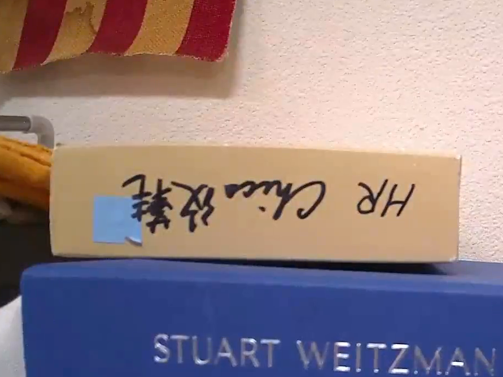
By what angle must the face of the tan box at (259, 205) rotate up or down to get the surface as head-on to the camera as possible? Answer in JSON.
{"turn": "none", "degrees": 0}
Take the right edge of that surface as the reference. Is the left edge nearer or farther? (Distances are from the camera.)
Farther
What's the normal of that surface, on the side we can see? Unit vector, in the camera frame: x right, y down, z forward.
x=-0.31, y=-0.03, z=-0.95
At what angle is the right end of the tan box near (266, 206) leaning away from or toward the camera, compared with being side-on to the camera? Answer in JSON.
{"direction": "toward", "degrees": 19}
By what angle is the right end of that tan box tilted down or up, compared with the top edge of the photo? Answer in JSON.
{"direction": "down", "degrees": 1}
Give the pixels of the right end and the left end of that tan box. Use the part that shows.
(458, 212) and (49, 208)
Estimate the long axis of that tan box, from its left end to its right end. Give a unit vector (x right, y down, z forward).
x=0.95, y=-0.01, z=-0.31
